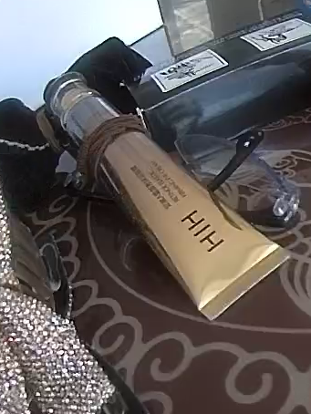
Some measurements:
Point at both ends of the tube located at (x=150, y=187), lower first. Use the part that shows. (x=252, y=294) and (x=54, y=78)
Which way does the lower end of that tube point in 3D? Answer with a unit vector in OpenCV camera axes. [0.55, 0.57, -0.61]
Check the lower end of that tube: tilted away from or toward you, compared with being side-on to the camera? toward
